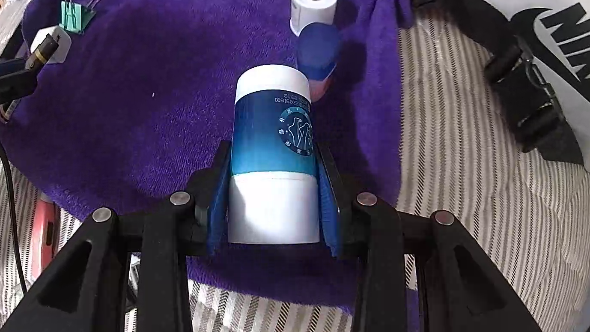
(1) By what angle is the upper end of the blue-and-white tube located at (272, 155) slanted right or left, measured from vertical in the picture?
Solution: 1° right
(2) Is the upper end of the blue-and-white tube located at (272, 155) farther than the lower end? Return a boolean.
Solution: True
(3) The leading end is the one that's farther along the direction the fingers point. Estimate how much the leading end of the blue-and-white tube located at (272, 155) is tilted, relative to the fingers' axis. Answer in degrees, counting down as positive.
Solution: -44
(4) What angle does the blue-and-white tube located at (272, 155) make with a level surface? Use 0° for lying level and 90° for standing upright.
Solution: 3°
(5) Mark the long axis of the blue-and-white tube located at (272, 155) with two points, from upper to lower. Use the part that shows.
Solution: (273, 65) and (271, 244)
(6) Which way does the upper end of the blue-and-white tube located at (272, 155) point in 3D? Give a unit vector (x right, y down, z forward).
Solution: (-0.02, -0.98, 0.21)
